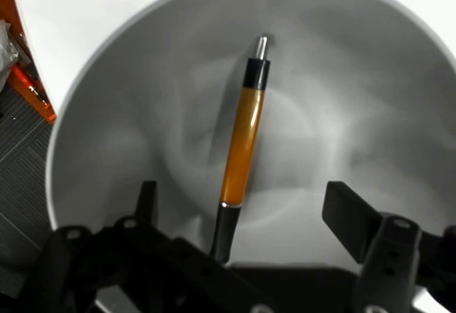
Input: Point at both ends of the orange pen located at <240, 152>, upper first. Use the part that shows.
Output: <264, 36> and <218, 263>
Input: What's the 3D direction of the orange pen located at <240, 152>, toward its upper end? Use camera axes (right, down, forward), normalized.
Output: x=0.18, y=-0.95, z=-0.24
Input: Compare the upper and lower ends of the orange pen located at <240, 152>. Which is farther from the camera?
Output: The lower end.
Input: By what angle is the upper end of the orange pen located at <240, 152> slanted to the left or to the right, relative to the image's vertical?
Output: 11° to the right.
